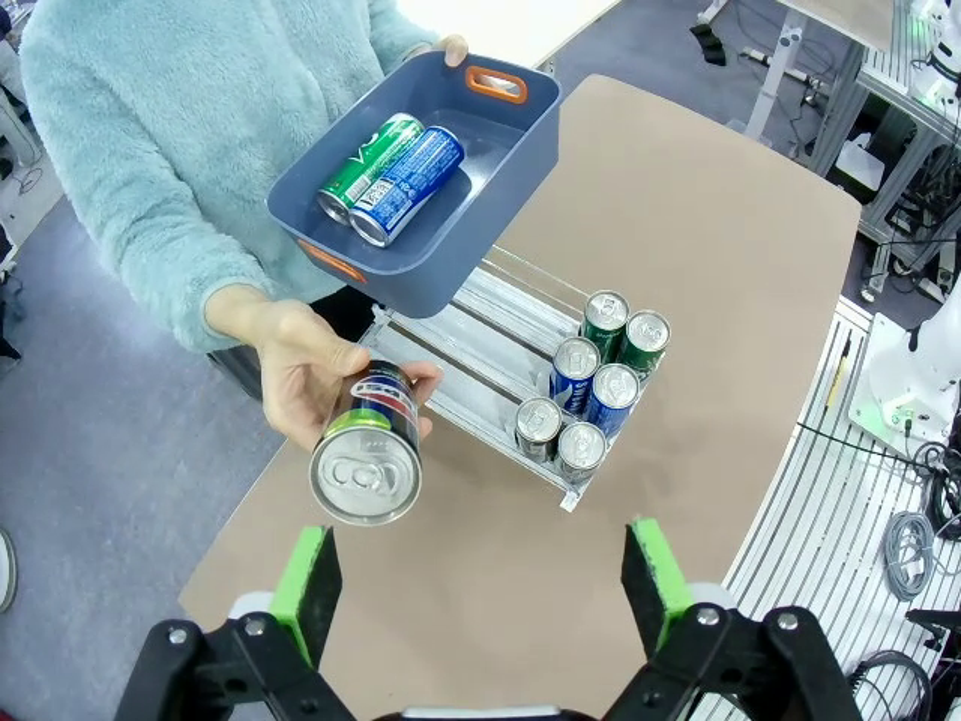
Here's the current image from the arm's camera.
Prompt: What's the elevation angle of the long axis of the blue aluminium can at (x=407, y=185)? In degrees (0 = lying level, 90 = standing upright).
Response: 0°

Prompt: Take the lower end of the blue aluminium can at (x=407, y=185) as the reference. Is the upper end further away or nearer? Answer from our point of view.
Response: further away

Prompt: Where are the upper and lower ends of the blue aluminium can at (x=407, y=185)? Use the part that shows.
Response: (x=454, y=135) and (x=362, y=237)

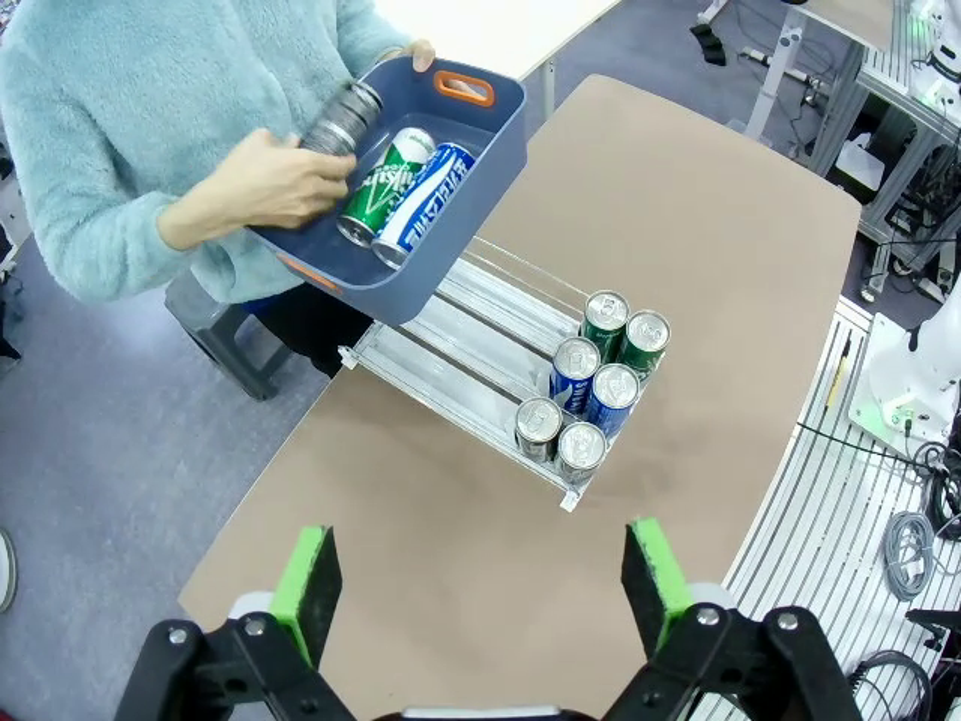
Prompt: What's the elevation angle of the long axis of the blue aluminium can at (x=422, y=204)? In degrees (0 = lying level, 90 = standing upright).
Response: 3°

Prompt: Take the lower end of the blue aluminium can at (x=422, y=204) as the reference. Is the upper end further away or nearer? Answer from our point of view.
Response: further away

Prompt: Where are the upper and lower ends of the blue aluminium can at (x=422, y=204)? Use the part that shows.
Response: (x=461, y=147) and (x=383, y=262)

